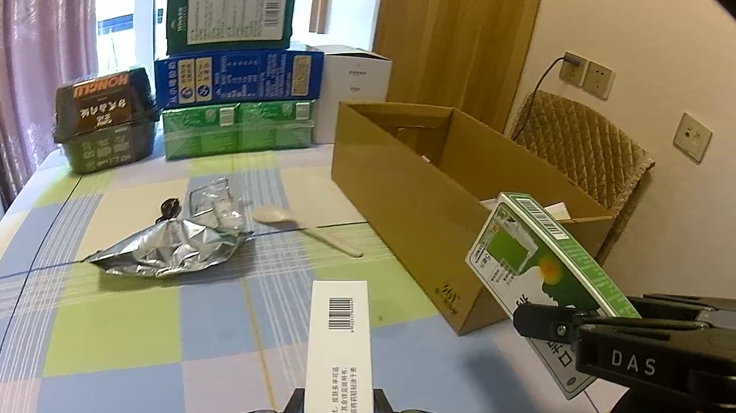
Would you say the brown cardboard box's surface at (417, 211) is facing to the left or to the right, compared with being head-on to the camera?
to the left

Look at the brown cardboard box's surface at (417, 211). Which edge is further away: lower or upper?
the lower edge

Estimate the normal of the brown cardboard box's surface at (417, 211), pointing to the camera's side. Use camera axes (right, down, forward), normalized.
(-0.89, 0.14, -0.44)

